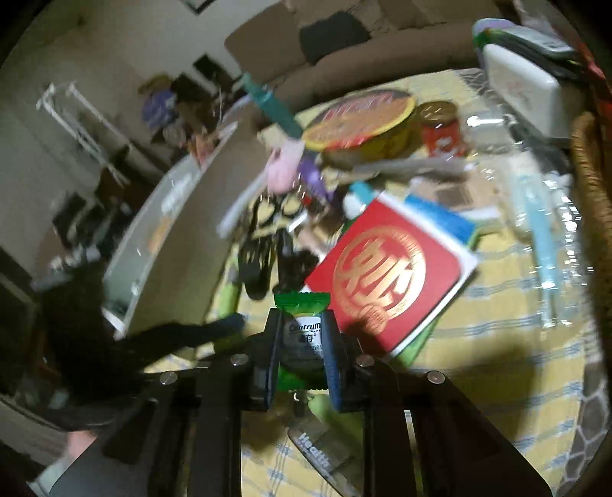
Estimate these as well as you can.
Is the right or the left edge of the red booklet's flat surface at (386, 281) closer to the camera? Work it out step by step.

Normal (right, down, forward): x=-0.60, y=-0.32, z=-0.73
Result: Right.

